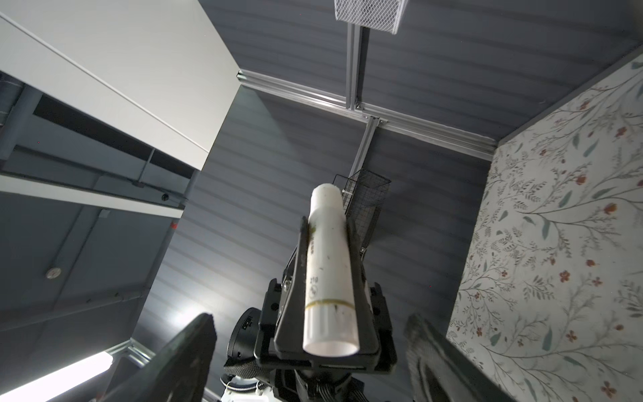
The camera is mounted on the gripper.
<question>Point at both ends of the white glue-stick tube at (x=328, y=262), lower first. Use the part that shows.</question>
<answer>(x=330, y=356) and (x=327, y=183)</answer>
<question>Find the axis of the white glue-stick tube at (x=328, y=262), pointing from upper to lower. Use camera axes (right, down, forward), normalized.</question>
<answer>[0.00, 0.71, -0.71]</answer>
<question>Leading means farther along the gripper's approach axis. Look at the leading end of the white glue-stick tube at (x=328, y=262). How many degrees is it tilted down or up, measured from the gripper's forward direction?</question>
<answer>17° up.</answer>
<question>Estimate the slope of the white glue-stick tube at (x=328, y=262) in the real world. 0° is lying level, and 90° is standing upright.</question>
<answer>20°.</answer>
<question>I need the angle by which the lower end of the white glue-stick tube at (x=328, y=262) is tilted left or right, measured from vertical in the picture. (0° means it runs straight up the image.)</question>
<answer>1° right.</answer>
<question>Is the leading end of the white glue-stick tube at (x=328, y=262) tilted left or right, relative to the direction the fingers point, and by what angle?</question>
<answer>3° right.</answer>
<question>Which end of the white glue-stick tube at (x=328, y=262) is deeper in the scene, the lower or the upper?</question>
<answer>The upper end.</answer>
